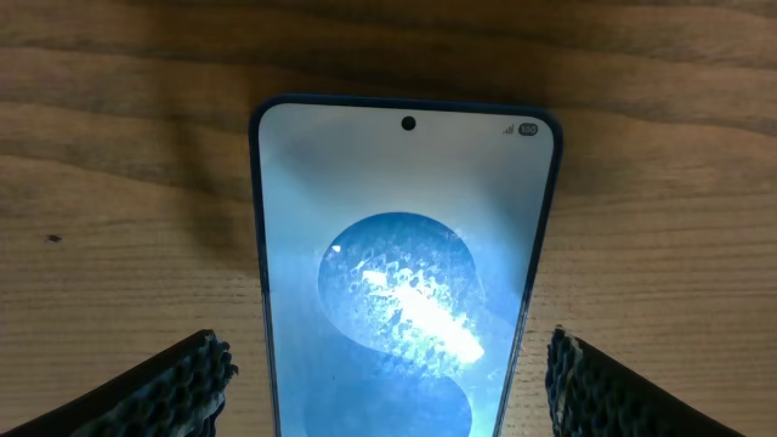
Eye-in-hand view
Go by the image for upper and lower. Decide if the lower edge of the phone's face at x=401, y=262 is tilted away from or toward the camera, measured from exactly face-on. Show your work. Normal (right, down, forward): (0.04, 0.33, -0.94)
Result: away
